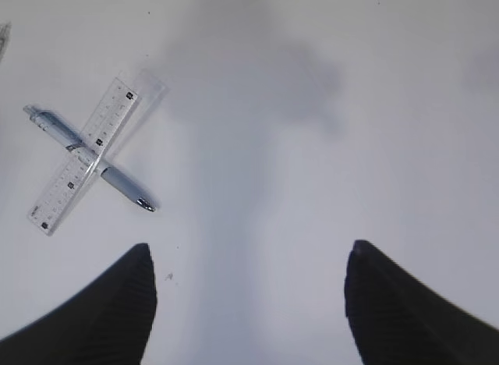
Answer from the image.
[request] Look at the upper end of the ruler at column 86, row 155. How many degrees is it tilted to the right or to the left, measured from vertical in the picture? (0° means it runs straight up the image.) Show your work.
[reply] Ends: upper column 129, row 86; lower column 39, row 230
Result: To the right by 32°.
